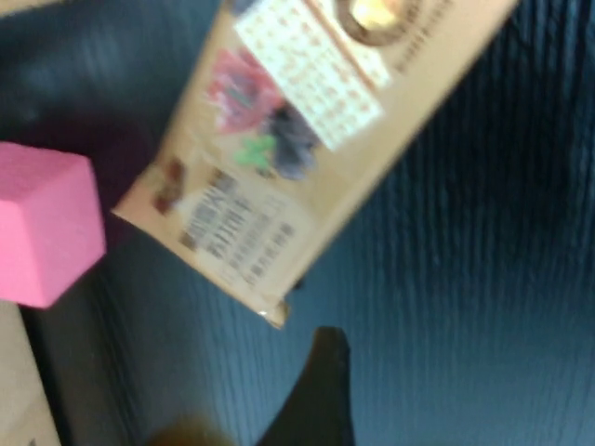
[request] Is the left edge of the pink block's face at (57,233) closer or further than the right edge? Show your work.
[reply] Normal (right, down, forward): [0.98, 0.07, -0.18]
Result: closer
